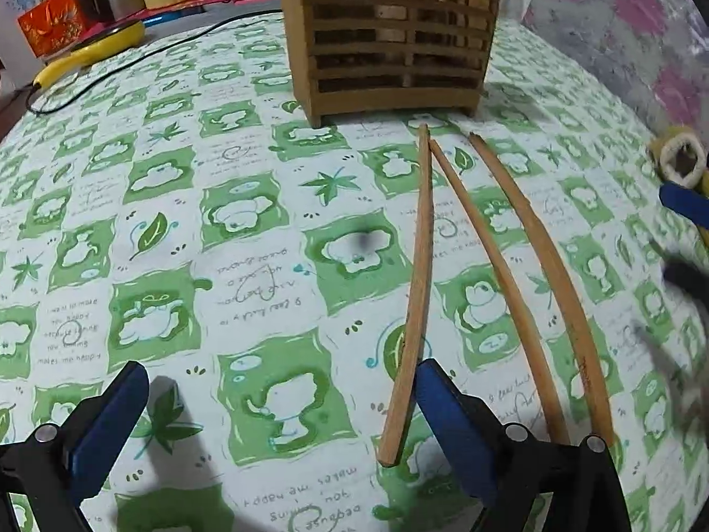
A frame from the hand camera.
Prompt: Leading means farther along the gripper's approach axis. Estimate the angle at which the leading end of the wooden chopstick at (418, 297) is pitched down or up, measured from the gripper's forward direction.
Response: 43° up

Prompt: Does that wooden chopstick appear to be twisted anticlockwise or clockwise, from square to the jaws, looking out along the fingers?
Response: clockwise

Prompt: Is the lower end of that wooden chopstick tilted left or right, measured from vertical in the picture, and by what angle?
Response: 7° left

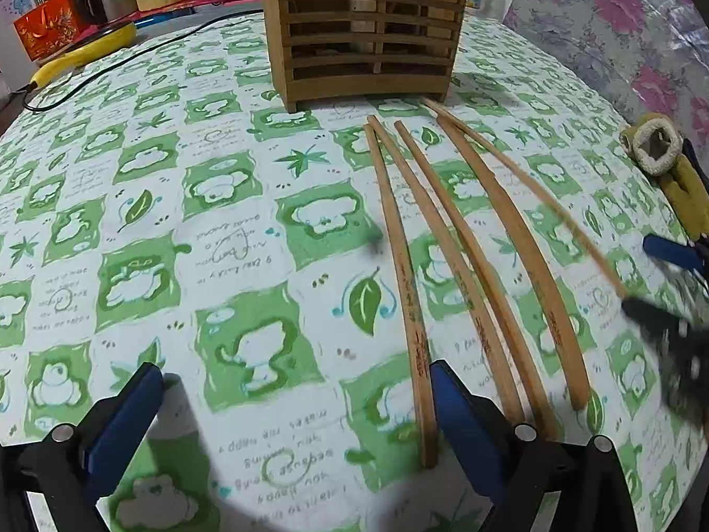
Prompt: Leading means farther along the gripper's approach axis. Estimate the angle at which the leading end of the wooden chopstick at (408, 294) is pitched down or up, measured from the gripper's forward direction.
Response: 42° up

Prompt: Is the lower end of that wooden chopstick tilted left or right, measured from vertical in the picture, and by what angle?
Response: 10° right

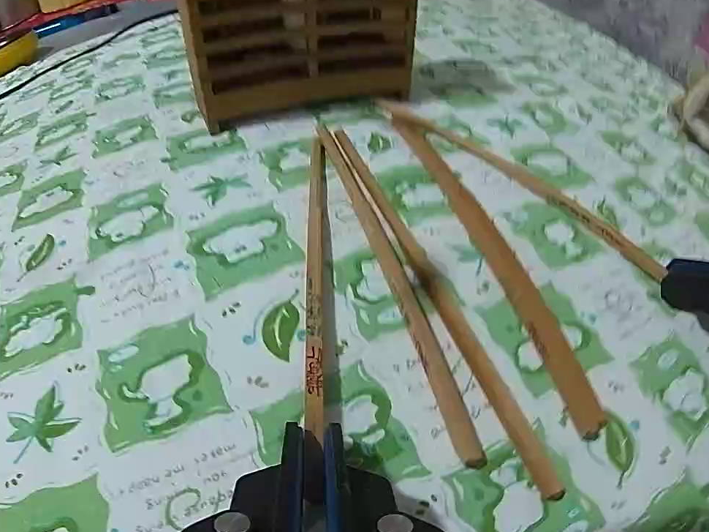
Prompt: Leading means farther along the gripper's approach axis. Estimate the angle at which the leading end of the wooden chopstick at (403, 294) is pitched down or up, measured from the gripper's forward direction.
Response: 37° up

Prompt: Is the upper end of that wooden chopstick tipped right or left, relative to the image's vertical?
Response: left

